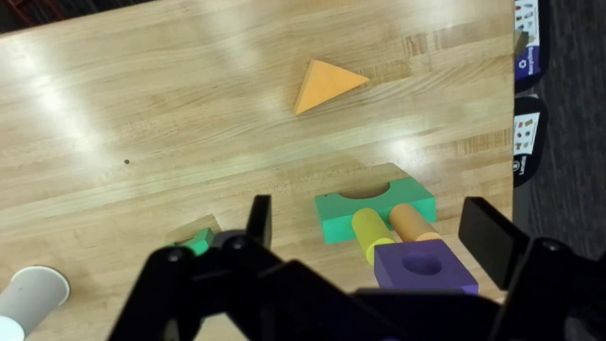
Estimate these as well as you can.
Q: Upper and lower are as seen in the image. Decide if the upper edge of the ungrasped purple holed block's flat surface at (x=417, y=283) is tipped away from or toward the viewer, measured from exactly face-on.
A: Away.
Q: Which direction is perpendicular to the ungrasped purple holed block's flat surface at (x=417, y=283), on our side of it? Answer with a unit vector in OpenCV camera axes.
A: [-0.08, -0.92, -0.38]
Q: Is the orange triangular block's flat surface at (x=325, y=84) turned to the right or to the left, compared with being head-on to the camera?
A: Right.
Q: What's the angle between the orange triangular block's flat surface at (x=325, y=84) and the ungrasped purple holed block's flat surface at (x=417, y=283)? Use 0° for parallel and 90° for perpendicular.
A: 88°.
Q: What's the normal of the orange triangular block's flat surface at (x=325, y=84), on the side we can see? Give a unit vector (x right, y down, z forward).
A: [0.10, 0.34, -0.94]
